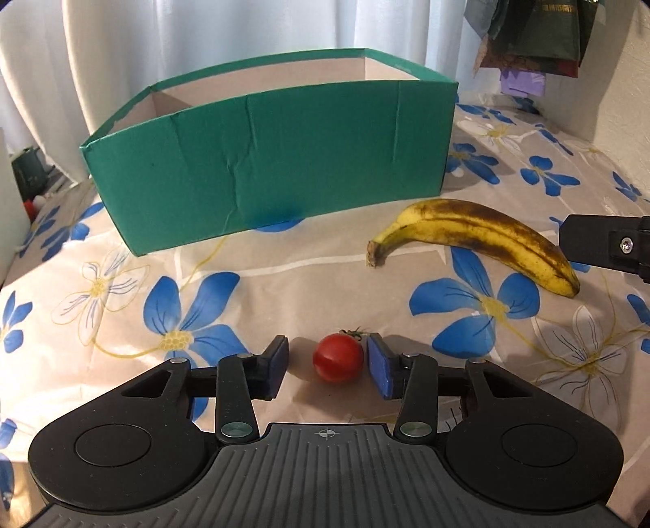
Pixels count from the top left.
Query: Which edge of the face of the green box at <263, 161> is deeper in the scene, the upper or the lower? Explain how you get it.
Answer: Normal (right, down, forward): [0.24, 0.70, -0.67]
Result: Lower
